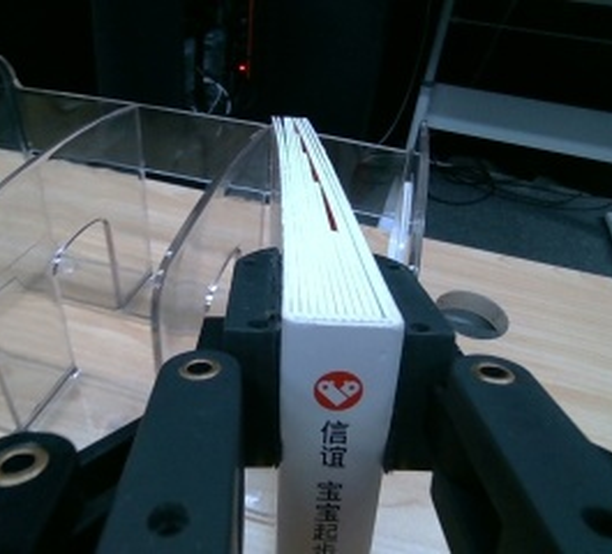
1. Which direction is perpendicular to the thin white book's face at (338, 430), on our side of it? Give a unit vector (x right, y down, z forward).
(0.07, 0.37, -0.93)
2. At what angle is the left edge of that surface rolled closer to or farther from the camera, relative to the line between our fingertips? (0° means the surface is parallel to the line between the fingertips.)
0 deg
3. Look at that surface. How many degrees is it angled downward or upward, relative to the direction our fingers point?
down by 4 deg
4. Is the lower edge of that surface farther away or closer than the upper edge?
farther away
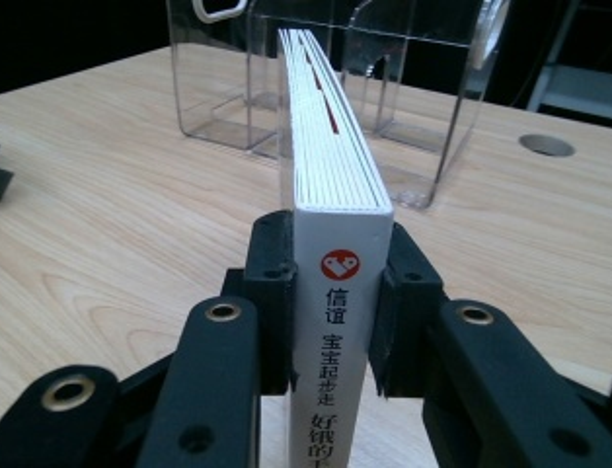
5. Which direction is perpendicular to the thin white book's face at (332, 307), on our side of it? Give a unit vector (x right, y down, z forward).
(0.07, 0.48, -0.87)
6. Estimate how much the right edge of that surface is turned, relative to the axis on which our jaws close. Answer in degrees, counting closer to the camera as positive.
-2
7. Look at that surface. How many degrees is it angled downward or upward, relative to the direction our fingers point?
down by 11 deg
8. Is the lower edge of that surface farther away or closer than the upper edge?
farther away
